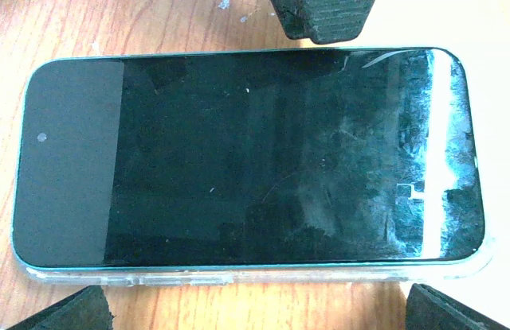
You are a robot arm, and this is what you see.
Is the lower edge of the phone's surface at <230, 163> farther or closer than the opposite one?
Closer.
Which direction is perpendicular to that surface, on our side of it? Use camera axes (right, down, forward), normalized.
x=-0.04, y=-0.32, z=-0.95
